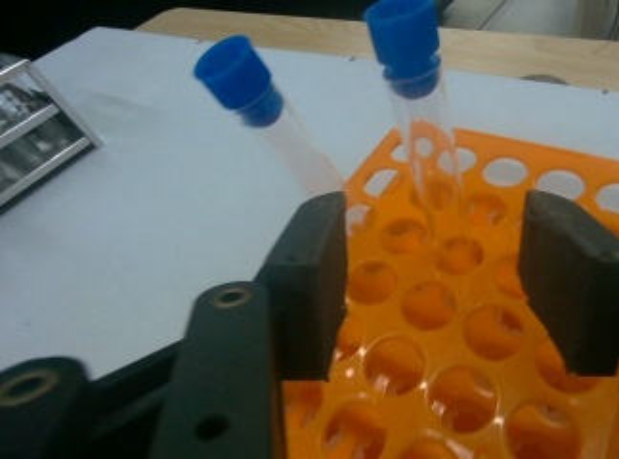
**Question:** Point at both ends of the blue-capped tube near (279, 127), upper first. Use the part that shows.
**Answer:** (213, 47) and (336, 197)

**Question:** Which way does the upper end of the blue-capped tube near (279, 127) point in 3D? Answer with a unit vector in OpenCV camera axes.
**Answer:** (-0.45, -0.43, -0.78)

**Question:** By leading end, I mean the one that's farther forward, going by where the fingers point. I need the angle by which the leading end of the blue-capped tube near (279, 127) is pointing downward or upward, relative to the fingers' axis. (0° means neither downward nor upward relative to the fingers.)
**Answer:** 44° downward.

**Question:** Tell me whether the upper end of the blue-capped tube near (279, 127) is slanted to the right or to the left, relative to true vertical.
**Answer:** To the left.

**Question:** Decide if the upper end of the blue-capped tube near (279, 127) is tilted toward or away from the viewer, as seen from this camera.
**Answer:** Toward the viewer.

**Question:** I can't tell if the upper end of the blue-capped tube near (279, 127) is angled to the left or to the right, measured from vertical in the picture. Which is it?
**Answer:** To the left.

